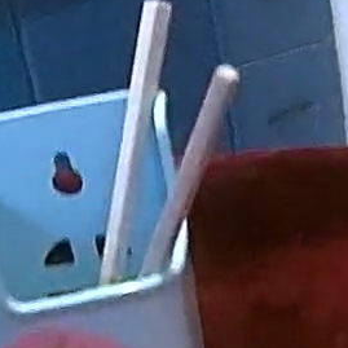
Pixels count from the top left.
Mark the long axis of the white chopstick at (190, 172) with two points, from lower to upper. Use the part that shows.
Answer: (148, 278) and (233, 67)
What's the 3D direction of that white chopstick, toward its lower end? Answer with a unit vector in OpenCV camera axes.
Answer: [-0.27, 0.72, 0.64]
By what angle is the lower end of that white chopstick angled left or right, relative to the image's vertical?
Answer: 22 deg left
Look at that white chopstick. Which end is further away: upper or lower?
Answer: lower
